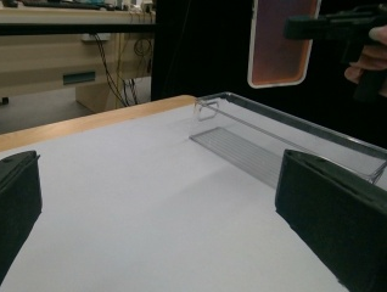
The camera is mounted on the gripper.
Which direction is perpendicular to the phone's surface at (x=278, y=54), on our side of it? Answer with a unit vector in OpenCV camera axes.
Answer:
(0.13, 0.43, -0.89)
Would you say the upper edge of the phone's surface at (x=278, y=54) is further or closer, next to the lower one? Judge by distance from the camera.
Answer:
closer
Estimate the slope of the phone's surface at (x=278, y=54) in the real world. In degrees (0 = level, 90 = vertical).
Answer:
86 deg
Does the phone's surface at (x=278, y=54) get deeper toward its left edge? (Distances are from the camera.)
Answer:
no
